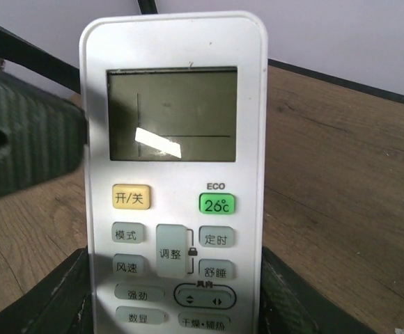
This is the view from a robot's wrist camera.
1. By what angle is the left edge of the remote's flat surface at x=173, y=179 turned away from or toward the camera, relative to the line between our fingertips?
Away by 6 degrees
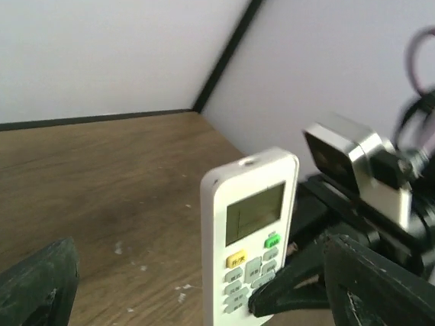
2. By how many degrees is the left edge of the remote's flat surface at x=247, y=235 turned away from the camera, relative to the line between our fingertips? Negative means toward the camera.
-31
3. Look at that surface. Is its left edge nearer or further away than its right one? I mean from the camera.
Nearer
